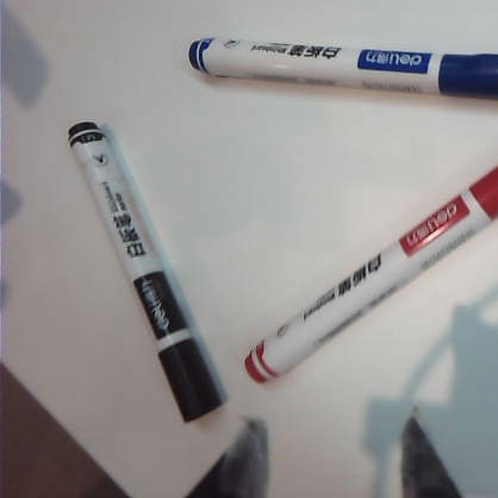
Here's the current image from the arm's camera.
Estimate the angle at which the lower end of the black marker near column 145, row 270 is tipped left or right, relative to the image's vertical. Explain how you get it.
Ends: lower column 205, row 413; upper column 82, row 122
Result: Right by 23 degrees.
